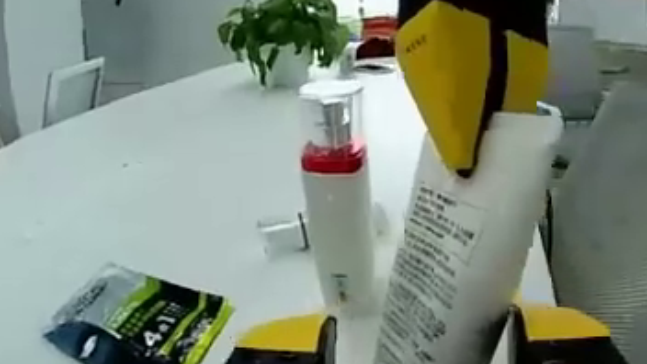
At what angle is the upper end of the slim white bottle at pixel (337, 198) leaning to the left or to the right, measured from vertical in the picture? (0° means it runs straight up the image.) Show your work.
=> Ends: upper (327, 81); lower (352, 315)
Result: 6° left
